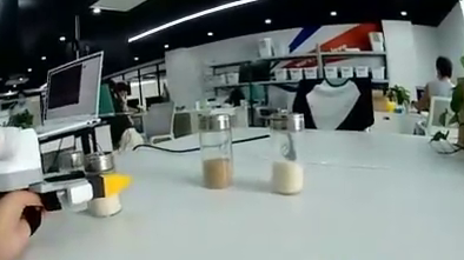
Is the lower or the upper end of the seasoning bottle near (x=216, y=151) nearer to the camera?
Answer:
The upper end.
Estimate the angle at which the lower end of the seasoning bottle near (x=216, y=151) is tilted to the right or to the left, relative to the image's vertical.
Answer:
3 degrees to the right.
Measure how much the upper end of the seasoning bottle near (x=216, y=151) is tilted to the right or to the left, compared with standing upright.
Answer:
1 degree to the right.
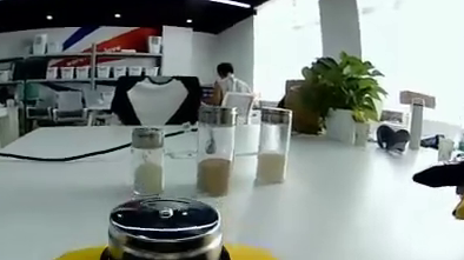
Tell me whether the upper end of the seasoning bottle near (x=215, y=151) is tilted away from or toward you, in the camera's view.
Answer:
Toward me.
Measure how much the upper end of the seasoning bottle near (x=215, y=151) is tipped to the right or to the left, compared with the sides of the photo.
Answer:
4 degrees to the right.
